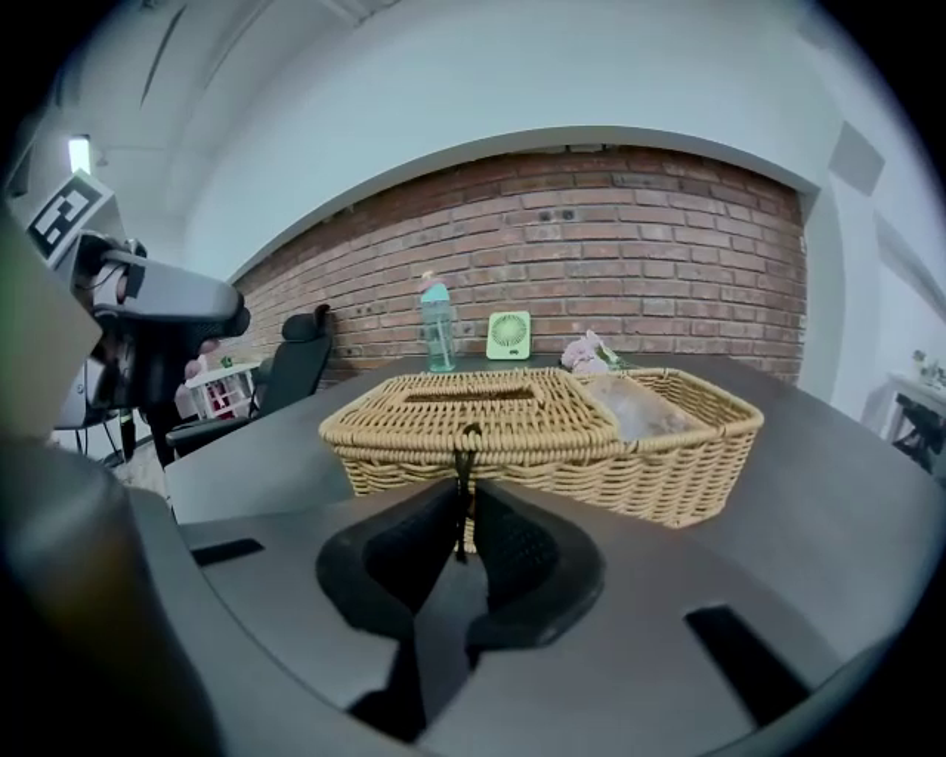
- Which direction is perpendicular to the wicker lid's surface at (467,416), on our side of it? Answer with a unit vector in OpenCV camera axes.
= x=-0.06, y=-0.95, z=-0.30
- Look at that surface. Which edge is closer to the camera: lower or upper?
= the lower edge
